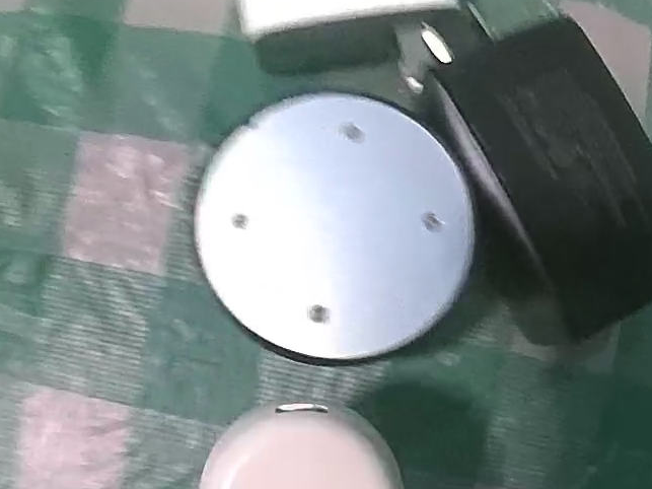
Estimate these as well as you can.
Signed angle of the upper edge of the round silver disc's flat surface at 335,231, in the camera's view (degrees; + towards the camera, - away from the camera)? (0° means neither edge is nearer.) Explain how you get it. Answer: Normal (right, down, forward): x=-0.01, y=-0.17, z=-0.99
Result: -11
